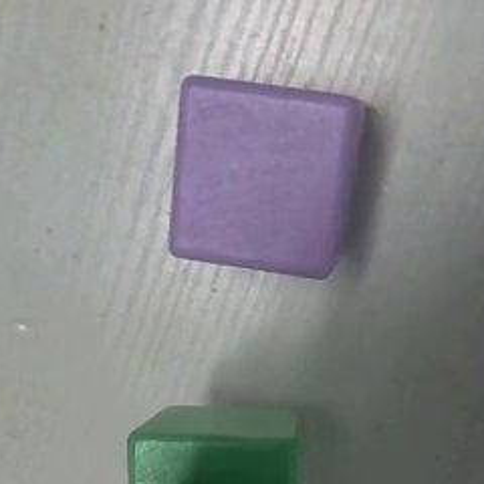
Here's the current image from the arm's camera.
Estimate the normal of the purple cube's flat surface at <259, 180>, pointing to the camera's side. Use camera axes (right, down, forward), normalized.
[-0.18, 0.14, -0.97]
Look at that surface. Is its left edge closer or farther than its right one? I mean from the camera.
farther
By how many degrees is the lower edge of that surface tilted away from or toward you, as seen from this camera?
4 degrees away
